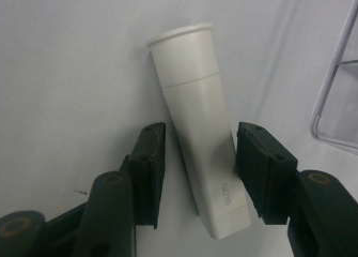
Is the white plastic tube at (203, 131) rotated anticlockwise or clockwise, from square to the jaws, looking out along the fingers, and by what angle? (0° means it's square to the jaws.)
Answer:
15 deg anticlockwise
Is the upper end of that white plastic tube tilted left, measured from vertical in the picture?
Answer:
yes
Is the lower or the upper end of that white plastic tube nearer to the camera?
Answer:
the upper end
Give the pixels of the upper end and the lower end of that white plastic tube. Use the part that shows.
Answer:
(178, 29) and (228, 236)
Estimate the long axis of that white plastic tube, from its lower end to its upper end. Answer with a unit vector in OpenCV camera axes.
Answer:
[-0.25, -0.93, -0.28]
